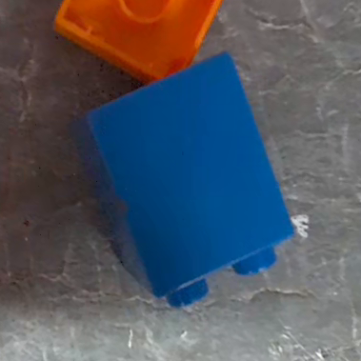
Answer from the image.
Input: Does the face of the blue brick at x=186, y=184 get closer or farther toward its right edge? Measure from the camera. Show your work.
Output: Normal (right, down, forward): x=0.27, y=0.03, z=-0.96
Result: Farther.
